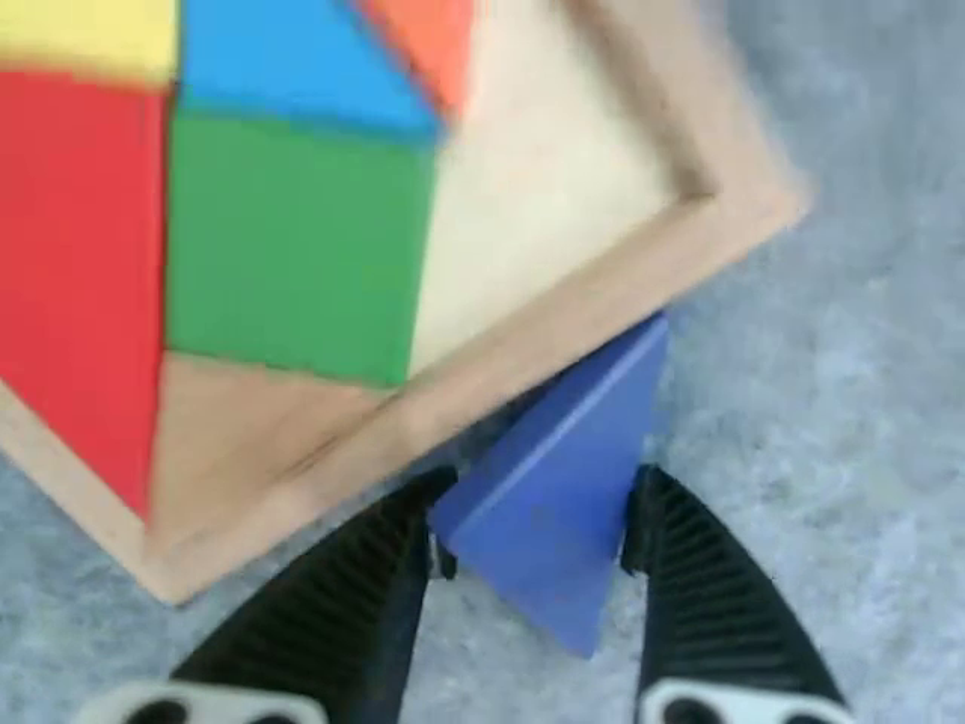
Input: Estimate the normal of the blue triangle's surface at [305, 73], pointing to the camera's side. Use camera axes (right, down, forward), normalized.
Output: x=0.00, y=0.40, z=-0.92
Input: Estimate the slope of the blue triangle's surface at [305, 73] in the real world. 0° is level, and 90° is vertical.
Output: 1 degree
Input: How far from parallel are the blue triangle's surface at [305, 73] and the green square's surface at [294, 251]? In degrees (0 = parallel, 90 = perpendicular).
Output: 2 degrees
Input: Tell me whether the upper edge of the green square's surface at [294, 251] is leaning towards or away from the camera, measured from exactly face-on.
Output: towards
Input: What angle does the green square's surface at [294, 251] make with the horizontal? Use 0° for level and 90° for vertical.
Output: 1 degree
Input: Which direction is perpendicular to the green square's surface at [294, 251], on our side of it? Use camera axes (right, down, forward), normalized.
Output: x=-0.03, y=0.37, z=-0.93
